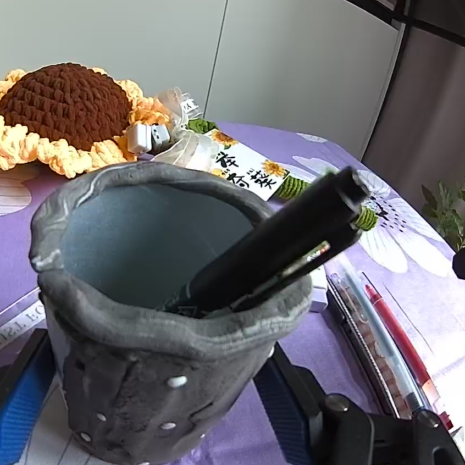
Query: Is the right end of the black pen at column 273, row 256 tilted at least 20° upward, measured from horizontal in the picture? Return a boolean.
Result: True
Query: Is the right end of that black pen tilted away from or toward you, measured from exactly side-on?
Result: Toward.
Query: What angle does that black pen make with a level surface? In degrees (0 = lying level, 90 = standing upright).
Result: 58°.
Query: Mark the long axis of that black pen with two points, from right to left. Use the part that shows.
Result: column 369, row 188 and column 171, row 319
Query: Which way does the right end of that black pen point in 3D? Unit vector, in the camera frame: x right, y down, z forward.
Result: [0.75, -0.55, -0.38]
